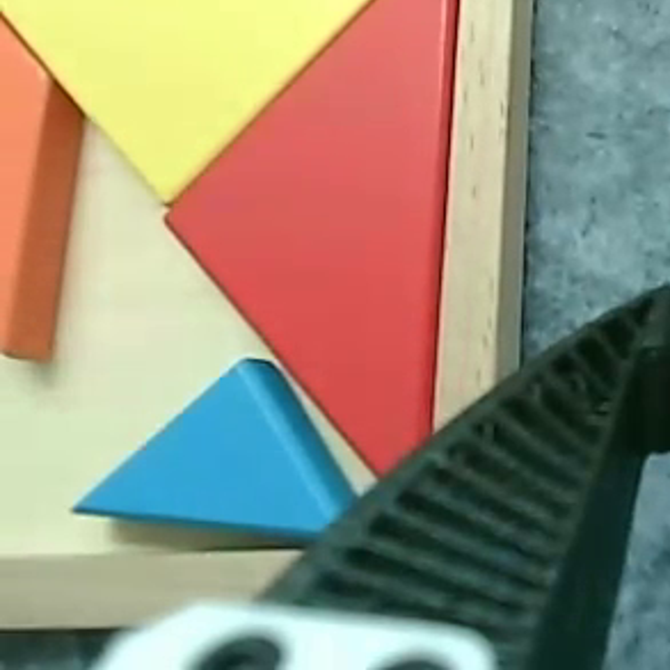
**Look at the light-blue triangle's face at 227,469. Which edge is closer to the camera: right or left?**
Right.

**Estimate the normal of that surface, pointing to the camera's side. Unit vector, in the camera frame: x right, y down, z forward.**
(-0.52, -0.12, -0.85)

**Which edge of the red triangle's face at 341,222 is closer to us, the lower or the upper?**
Lower.

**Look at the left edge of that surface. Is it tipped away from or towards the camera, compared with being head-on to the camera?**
Away.

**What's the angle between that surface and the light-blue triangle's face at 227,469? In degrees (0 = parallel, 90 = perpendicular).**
1 degree.

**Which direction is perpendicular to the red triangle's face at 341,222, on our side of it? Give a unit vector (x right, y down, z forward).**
(-0.52, -0.13, -0.84)

